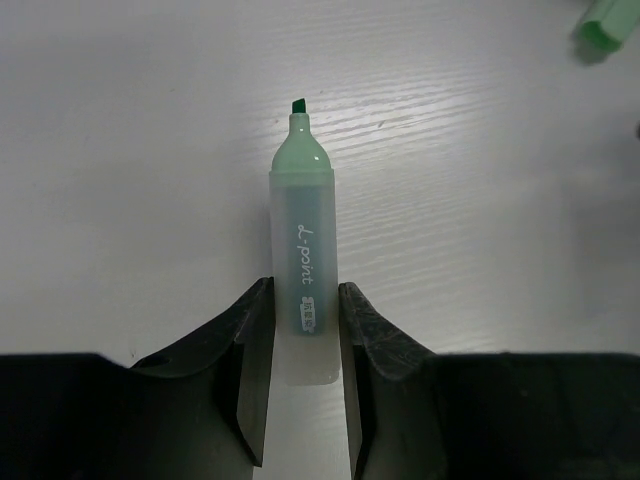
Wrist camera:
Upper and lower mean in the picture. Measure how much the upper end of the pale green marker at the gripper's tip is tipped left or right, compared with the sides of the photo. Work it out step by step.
Ends: upper column 298, row 99; lower column 310, row 383
Result: Left by 2°.

